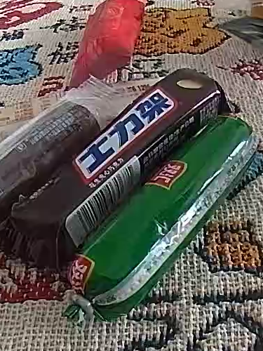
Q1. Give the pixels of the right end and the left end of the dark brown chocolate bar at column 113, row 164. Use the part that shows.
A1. column 209, row 75 and column 24, row 260

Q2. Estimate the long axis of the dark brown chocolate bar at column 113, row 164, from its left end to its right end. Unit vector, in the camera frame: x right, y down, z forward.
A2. x=0.62, y=-0.66, z=0.42

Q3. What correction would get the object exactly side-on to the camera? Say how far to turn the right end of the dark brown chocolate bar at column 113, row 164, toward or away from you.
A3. turn it toward me by 27 degrees

